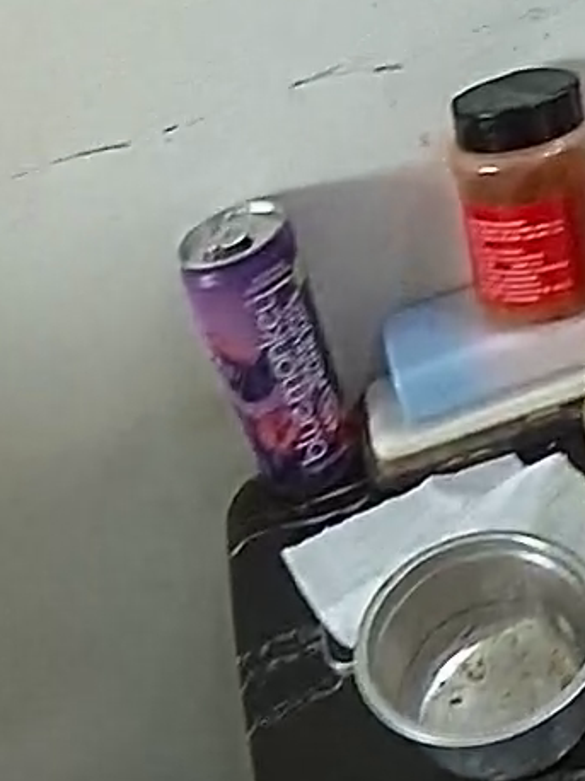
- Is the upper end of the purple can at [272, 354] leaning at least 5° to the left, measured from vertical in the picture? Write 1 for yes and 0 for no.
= 1
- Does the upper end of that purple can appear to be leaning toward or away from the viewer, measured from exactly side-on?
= Toward the viewer
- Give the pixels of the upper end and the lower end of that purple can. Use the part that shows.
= [225, 209] and [327, 497]
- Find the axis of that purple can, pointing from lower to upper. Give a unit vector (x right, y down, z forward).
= (-0.32, -0.79, -0.53)
